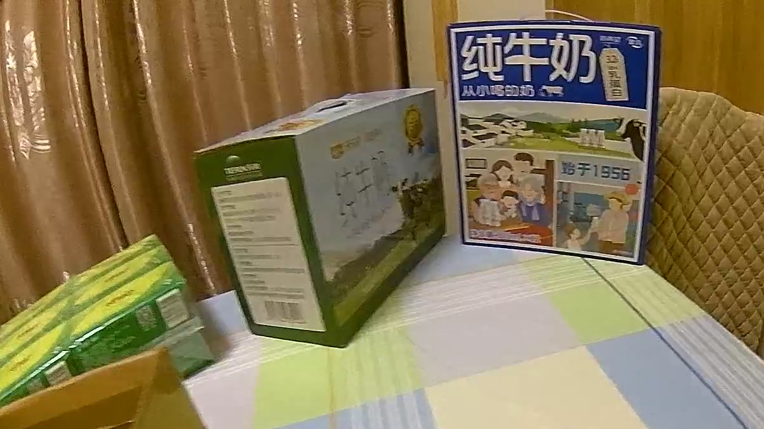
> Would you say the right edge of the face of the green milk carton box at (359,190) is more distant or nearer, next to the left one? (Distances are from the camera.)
More distant.
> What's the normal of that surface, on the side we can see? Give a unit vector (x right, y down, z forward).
[0.87, 0.02, -0.50]
